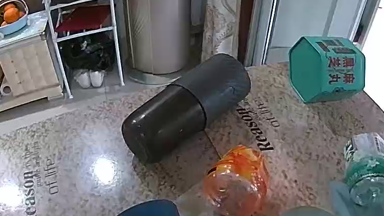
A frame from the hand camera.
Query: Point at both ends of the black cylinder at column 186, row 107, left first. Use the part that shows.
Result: column 129, row 149 and column 244, row 67
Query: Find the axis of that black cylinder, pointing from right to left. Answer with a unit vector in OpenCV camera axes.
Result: (-0.71, 0.52, -0.47)
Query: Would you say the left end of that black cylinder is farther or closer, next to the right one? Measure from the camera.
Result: Closer.
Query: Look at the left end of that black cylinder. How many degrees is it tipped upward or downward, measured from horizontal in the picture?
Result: 36° down.
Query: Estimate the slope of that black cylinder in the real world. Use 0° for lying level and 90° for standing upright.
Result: 5°.
